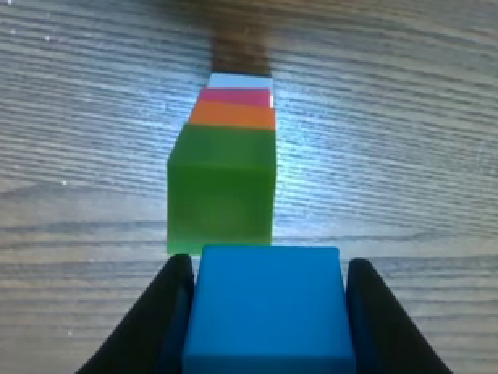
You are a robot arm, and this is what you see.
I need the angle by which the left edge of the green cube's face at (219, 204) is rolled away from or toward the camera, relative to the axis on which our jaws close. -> toward by 4 degrees
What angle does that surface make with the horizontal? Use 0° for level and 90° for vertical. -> 4 degrees
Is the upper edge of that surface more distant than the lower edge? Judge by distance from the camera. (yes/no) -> no
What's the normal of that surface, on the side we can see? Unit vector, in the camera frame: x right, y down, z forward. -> [0.02, 0.37, -0.93]
